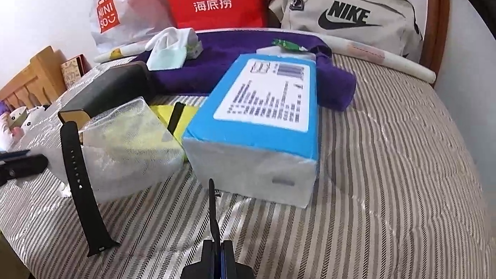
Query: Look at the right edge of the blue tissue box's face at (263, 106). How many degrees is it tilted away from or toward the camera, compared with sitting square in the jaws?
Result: 9° toward.
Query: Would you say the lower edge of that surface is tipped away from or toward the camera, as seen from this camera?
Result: Toward.
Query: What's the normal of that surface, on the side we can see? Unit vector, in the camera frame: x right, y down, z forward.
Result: x=-0.05, y=-0.73, z=-0.68
